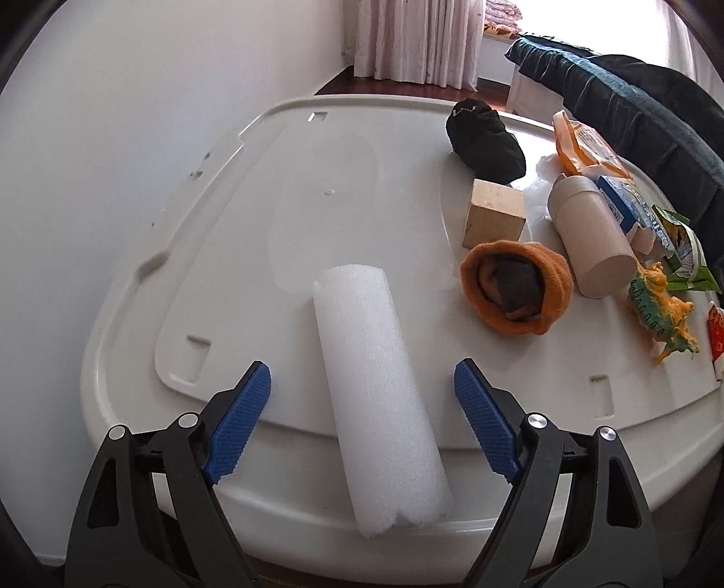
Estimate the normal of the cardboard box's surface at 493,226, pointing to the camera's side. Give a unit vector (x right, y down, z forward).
x=-0.37, y=0.69, z=-0.62
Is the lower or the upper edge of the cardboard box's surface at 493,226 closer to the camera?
upper
